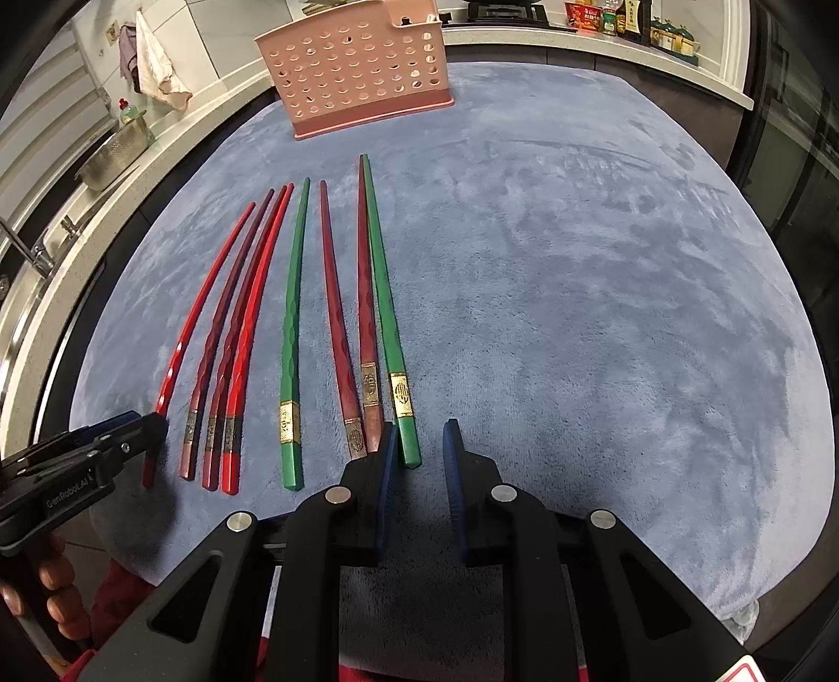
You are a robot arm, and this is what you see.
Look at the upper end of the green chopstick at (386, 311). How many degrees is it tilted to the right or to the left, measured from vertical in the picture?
9° left
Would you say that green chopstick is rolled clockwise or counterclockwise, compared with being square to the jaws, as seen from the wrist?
CCW
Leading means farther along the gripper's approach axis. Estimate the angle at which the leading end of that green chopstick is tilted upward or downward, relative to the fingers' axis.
46° up
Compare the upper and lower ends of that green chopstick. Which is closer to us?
lower
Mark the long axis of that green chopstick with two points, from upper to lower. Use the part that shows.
(365, 154) and (413, 468)
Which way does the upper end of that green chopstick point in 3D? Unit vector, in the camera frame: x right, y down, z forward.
[-0.18, -0.84, 0.52]
